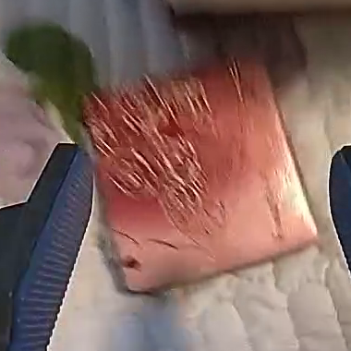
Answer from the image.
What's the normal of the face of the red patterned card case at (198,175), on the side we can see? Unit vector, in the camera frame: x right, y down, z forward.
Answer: (0.08, -0.23, -0.97)
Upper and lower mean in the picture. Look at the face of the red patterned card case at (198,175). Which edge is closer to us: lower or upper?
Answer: the lower edge
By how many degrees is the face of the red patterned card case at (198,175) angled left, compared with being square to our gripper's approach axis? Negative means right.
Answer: -10
